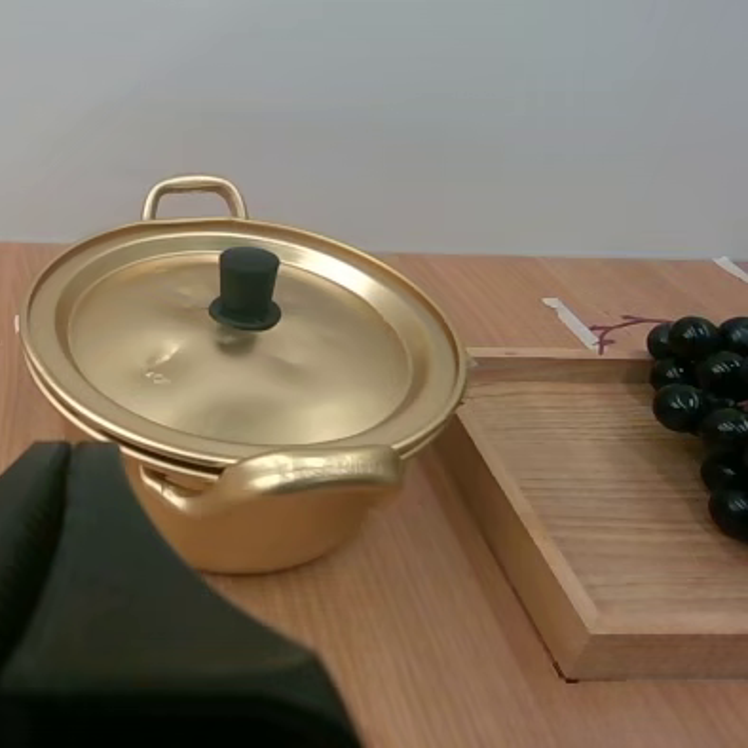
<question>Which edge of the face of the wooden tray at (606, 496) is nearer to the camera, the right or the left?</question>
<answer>Left</answer>
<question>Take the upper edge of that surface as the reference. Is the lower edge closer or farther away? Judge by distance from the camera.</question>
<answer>Closer</answer>
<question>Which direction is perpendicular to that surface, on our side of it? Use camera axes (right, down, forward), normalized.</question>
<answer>x=0.21, y=-0.80, z=-0.56</answer>
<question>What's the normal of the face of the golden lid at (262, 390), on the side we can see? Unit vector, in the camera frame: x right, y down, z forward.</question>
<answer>x=0.21, y=-0.81, z=-0.55</answer>
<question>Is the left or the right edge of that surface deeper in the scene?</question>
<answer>Right</answer>
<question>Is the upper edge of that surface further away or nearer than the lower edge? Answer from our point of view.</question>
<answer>Further away</answer>
